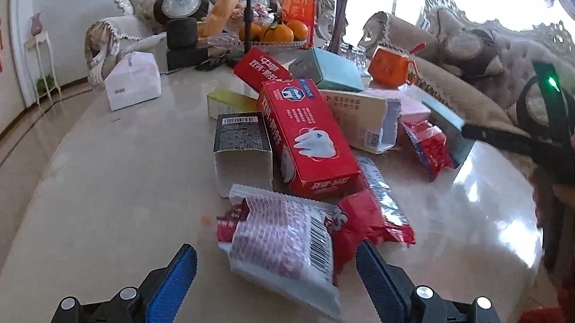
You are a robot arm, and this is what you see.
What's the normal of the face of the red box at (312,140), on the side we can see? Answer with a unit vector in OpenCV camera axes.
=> x=0.17, y=-0.56, z=-0.81
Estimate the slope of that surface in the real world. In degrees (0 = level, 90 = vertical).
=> 19°.
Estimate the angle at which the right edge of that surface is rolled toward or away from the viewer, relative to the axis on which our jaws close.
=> Away from the viewer by 6°.
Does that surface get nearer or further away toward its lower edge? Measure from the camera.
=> Nearer.
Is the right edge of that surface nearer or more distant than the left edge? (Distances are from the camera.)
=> More distant.
